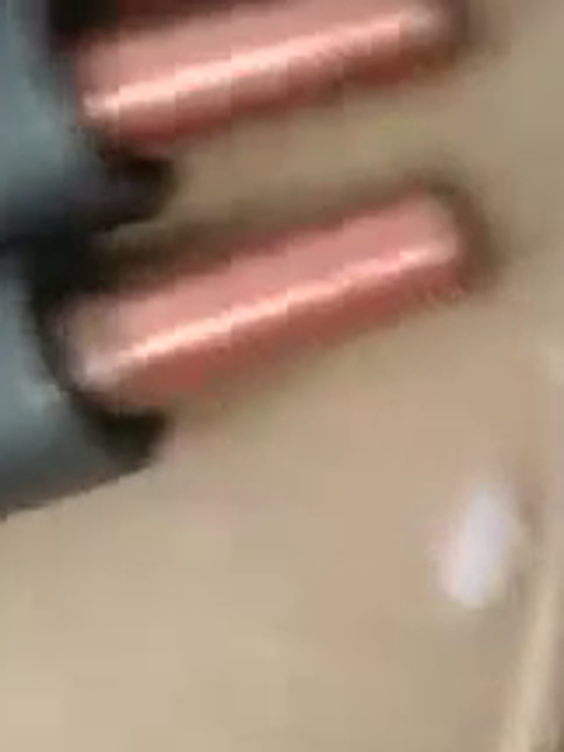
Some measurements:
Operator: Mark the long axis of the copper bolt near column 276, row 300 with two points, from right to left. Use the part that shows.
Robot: column 475, row 227 and column 68, row 376
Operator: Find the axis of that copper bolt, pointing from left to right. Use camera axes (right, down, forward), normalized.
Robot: [0.89, -0.37, -0.26]
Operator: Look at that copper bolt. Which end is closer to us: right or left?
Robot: The right end.
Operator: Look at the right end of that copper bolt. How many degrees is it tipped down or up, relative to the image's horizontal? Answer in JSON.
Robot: {"direction": "up", "degrees": 20}
